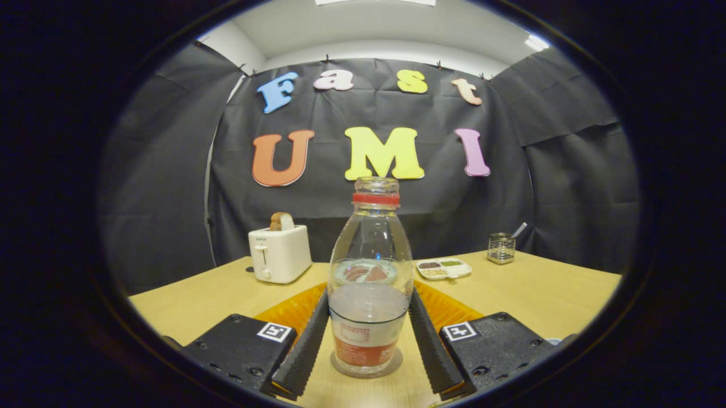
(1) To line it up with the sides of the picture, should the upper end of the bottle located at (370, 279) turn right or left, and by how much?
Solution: turn it 5° left
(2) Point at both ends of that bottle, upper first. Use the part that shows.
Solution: (377, 177) and (361, 376)
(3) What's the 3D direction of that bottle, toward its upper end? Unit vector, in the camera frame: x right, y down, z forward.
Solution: x=0.06, y=-0.98, z=0.16
